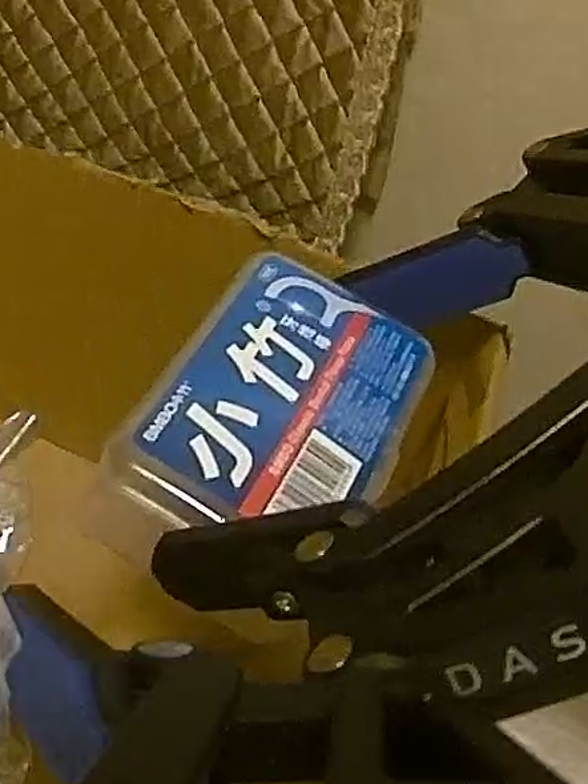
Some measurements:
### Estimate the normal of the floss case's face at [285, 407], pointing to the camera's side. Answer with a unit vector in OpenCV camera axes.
(0.31, -0.62, -0.72)

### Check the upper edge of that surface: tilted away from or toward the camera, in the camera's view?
Away

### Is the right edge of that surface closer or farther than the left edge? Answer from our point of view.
Farther

